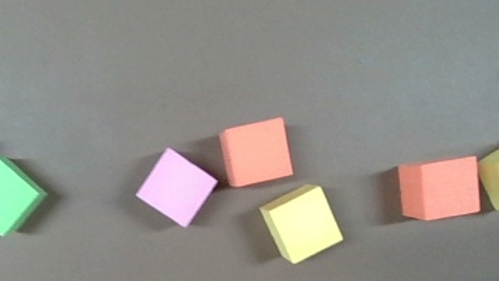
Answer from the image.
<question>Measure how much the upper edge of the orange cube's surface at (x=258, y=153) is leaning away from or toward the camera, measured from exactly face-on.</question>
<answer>3° away</answer>
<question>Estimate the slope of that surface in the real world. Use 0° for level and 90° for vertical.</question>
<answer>0°</answer>
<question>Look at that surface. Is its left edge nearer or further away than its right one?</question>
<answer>Nearer</answer>
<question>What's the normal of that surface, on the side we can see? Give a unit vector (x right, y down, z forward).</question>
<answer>(0.15, -0.07, -0.99)</answer>
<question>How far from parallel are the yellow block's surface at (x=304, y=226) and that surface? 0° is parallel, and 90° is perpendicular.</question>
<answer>0°</answer>
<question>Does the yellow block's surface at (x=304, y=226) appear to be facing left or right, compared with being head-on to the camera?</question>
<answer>Right</answer>
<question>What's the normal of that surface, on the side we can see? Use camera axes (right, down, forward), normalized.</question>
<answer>(0.14, -0.07, -0.99)</answer>
